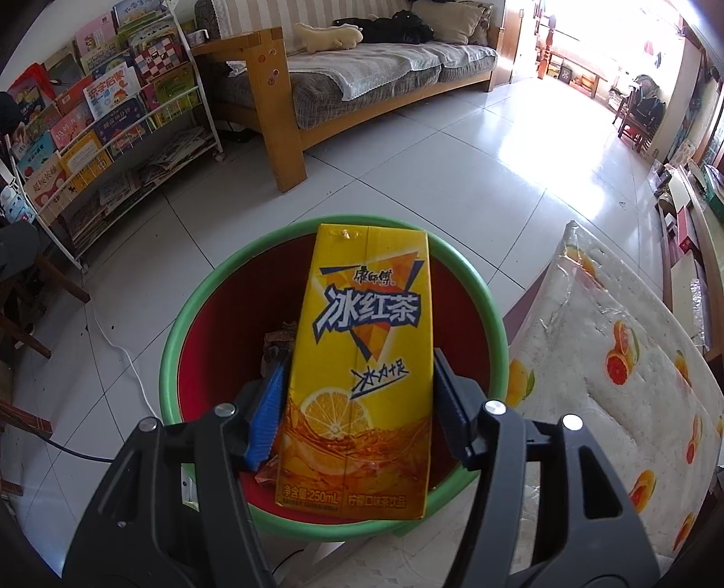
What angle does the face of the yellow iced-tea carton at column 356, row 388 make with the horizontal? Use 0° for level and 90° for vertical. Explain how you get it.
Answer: Normal (right, down, forward): x=0.00, y=-0.44, z=-0.90
Up: x=-0.01, y=-0.48, z=-0.88
Result: 3 degrees.
